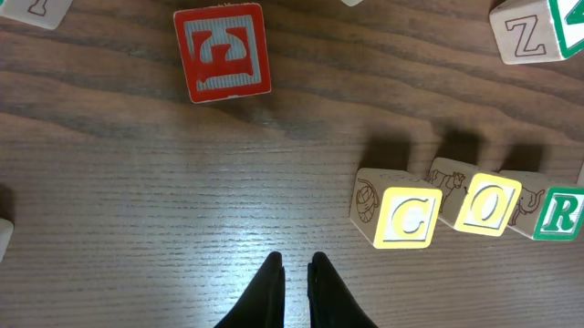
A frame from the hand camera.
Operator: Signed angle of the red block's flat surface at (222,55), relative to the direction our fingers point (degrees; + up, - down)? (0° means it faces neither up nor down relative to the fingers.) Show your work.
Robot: Normal (right, down, forward): x=0.19, y=0.26, z=-0.95
Fingers: x=0.01, y=-0.44, z=0.90
Result: 11
